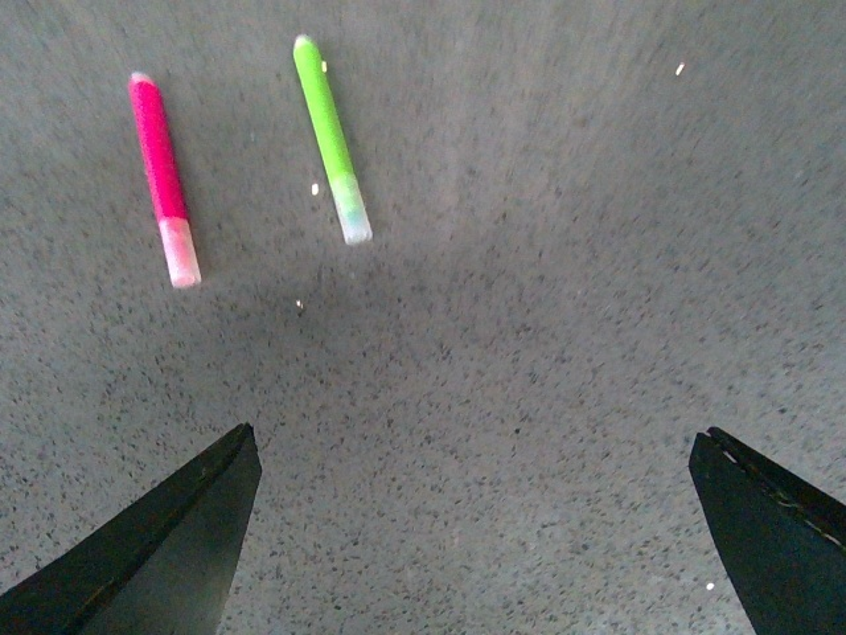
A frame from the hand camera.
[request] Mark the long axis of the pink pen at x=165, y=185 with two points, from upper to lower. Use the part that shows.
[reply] x=140, y=73 and x=187, y=286
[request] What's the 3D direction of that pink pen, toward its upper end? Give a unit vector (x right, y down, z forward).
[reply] (-0.31, -0.92, 0.25)
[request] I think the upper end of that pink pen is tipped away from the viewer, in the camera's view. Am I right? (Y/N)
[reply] Y
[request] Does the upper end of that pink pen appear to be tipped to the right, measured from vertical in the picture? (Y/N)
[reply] N
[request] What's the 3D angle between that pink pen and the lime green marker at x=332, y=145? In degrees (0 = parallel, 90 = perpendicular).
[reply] 1 deg
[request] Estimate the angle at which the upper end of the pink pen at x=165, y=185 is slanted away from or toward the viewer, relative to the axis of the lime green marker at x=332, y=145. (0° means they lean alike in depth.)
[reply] 0 deg
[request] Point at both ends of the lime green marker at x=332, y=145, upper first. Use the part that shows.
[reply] x=299, y=35 and x=361, y=242
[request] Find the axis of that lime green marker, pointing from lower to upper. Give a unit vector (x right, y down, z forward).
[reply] (-0.30, -0.92, 0.25)
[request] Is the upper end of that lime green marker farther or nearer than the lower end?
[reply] farther
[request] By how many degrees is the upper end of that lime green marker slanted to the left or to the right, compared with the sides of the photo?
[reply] 17 deg left
